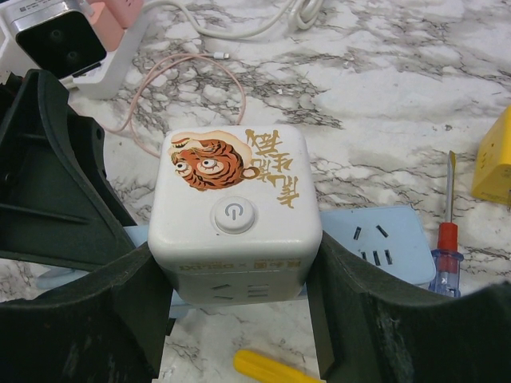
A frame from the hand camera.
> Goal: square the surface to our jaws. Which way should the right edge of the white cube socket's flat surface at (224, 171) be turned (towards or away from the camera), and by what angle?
Turn it 2 degrees towards the camera
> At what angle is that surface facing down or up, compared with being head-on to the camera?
35 degrees up
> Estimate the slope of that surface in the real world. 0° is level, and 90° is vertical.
13 degrees
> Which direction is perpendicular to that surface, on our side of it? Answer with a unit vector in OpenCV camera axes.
[0.01, -0.52, -0.86]
